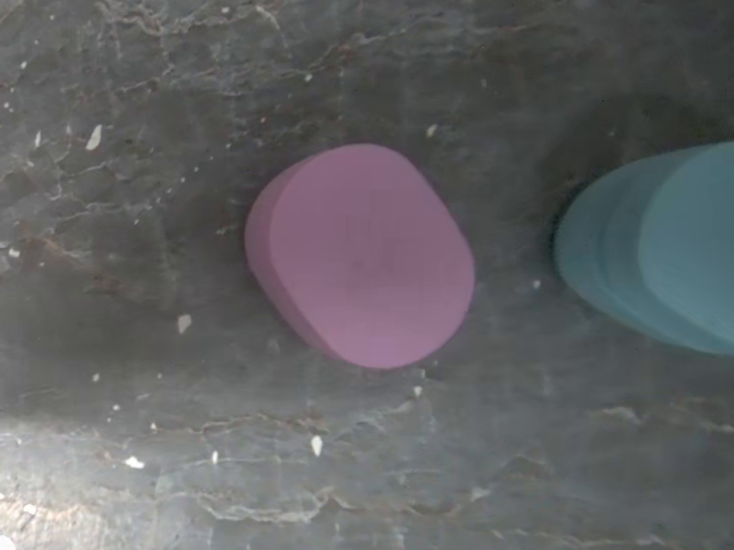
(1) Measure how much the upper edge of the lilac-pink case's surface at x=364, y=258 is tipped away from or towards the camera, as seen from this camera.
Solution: 2° towards
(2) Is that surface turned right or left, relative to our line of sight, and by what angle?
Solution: 29° right
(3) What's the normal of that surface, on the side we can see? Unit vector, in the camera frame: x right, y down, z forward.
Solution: (0.49, 0.06, -0.87)
